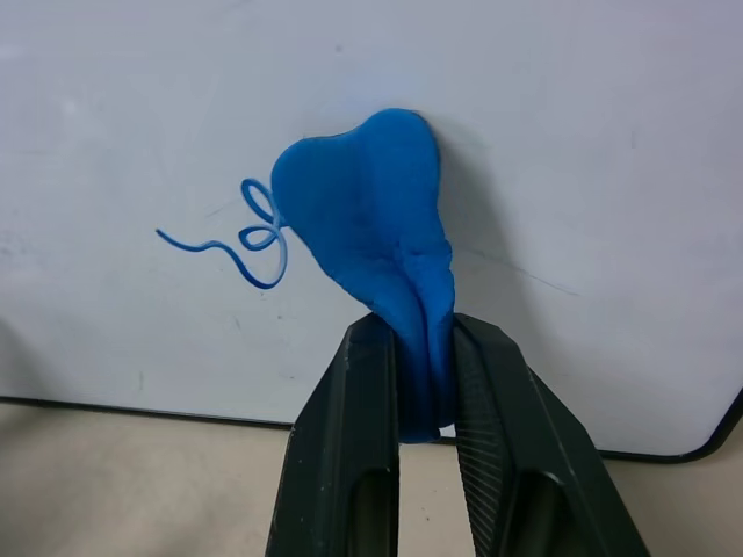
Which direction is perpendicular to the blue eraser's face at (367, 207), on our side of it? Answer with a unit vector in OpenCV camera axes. [0.05, 0.06, -1.00]
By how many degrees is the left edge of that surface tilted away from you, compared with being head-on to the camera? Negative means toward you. -3
